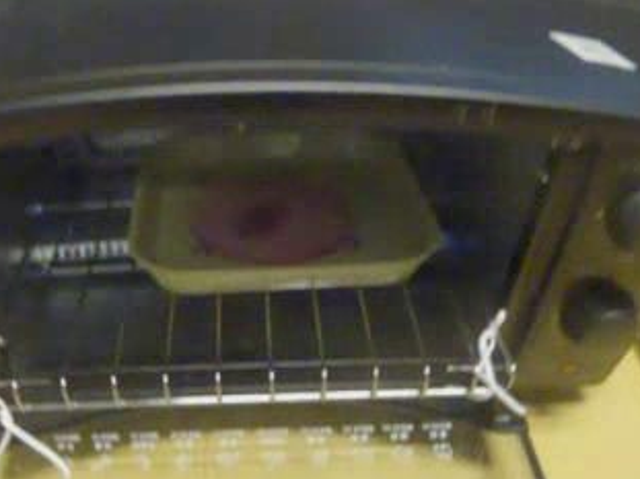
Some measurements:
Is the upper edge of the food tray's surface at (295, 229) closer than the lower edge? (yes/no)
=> No.
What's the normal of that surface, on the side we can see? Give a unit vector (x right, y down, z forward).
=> x=0.02, y=-0.76, z=-0.65
